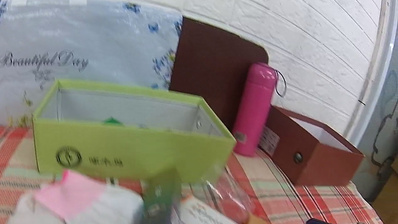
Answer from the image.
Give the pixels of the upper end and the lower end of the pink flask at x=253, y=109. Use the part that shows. x=264, y=63 and x=240, y=154
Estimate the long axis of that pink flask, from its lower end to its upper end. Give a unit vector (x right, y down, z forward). [0.21, -0.95, -0.23]
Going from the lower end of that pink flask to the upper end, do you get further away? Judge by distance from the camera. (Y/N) N
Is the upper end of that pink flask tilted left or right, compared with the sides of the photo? right
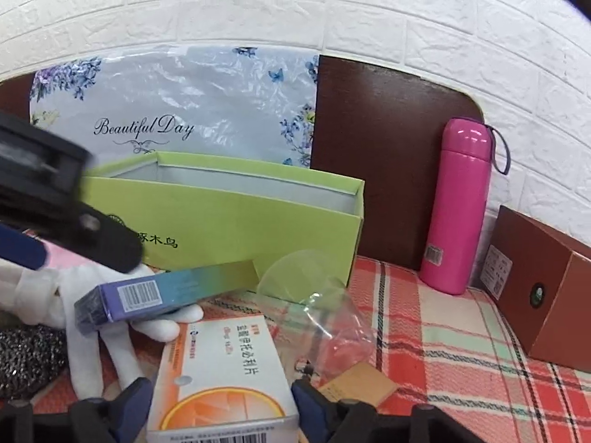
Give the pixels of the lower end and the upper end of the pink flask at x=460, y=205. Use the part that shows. x=441, y=291 and x=469, y=119
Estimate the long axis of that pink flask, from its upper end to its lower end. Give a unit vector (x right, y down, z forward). [-0.11, 0.98, 0.18]
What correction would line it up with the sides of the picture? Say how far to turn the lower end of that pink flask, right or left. turn it right by 9 deg
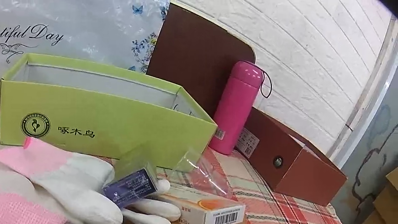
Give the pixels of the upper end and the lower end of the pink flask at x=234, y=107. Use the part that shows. x=249, y=62 and x=218, y=151
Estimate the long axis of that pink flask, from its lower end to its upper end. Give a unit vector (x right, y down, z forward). [0.32, -0.94, -0.14]
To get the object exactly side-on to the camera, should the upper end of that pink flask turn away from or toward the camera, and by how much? turn it away from the camera by 4 deg
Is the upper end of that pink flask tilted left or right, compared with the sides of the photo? right
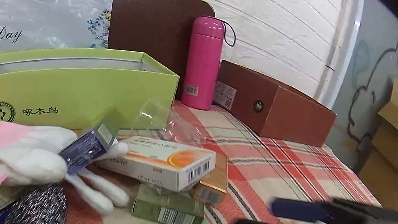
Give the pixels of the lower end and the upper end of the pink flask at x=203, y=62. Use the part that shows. x=195, y=108 and x=210, y=17
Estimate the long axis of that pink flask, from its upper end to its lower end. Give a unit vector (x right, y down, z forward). [-0.21, 0.95, 0.24]
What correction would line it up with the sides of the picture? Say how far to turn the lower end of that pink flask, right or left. turn it right by 10 deg
